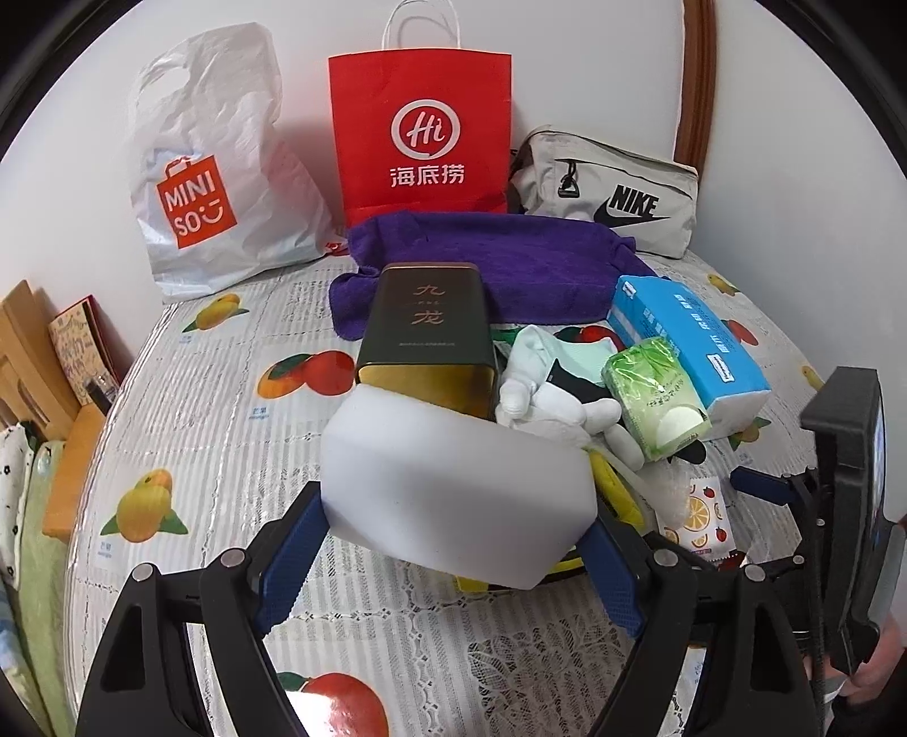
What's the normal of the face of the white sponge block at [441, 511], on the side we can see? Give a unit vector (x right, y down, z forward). x=-0.15, y=0.36, z=-0.92
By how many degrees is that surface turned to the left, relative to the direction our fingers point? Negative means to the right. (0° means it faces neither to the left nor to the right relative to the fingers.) 10
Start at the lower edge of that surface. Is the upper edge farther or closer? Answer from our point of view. closer
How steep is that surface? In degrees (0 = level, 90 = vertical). 69 deg
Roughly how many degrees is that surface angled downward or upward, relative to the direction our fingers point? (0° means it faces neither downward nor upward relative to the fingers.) 10 deg down
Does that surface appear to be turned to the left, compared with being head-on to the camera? yes
